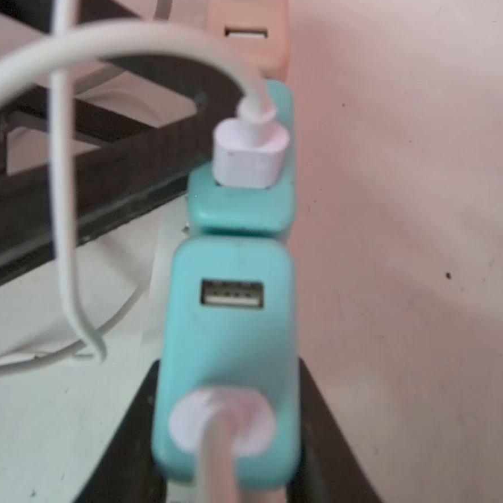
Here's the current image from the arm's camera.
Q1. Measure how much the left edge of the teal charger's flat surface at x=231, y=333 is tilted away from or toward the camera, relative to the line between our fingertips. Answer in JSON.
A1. {"direction": "away", "degrees": 1}

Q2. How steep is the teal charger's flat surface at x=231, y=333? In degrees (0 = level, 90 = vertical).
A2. 6°

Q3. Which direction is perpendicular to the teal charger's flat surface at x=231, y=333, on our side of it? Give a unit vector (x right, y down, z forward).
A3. (0.04, -0.25, -0.97)

